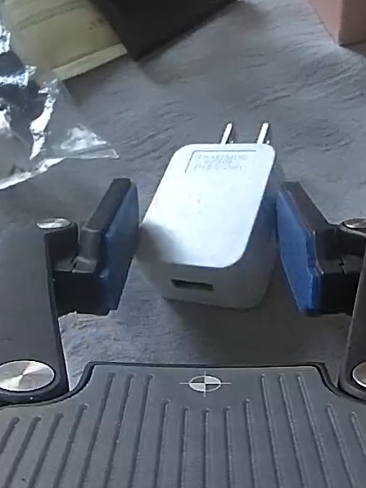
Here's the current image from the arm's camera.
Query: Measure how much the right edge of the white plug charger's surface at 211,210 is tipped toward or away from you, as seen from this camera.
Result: Toward by 12 degrees.
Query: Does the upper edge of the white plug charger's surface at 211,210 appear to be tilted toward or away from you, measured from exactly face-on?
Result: Away.
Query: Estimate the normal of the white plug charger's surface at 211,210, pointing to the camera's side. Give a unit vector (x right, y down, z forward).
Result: (-0.19, -0.58, -0.79)
